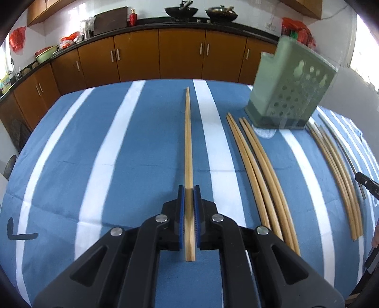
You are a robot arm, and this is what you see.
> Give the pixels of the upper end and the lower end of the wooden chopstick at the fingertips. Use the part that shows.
187,87 and 190,261
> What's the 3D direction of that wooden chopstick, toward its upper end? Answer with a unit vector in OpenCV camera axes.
(-0.02, -0.76, 0.64)
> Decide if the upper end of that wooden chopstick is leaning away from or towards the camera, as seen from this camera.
Away.
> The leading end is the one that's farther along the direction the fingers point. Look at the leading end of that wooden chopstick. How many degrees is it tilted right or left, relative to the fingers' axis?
Left by 1°.
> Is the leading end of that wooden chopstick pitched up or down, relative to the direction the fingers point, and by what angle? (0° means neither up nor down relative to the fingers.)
Up by 35°.
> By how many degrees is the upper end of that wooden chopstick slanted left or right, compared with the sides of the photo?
Left by 1°.
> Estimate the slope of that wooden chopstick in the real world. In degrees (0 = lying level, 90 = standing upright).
2°.
